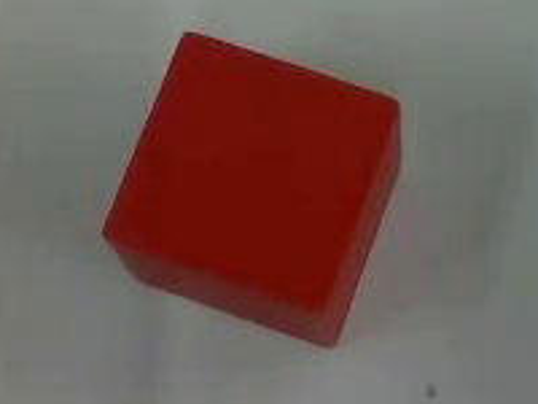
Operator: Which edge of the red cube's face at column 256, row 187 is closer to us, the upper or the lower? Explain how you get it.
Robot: Normal (right, down, forward): x=-0.09, y=-0.26, z=-0.96
Result: Lower
